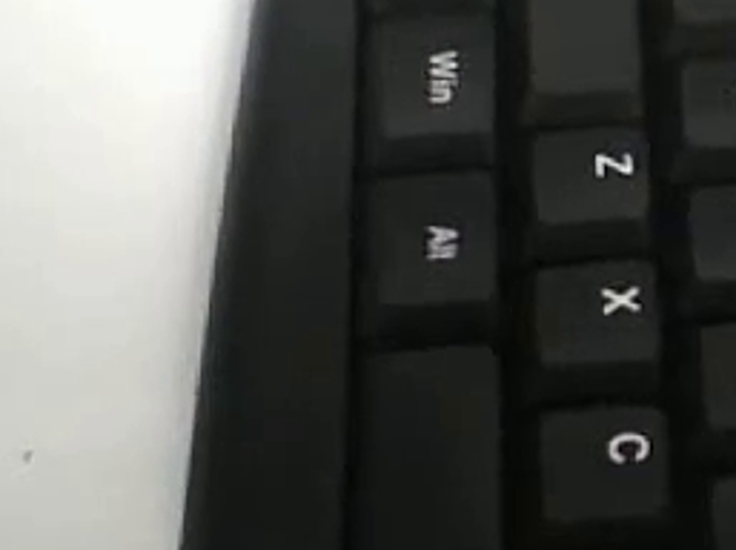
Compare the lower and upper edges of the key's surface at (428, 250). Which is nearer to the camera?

lower

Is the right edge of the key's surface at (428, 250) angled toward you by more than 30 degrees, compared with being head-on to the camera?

no

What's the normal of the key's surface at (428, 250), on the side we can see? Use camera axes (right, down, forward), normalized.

x=-0.26, y=-0.46, z=-0.85

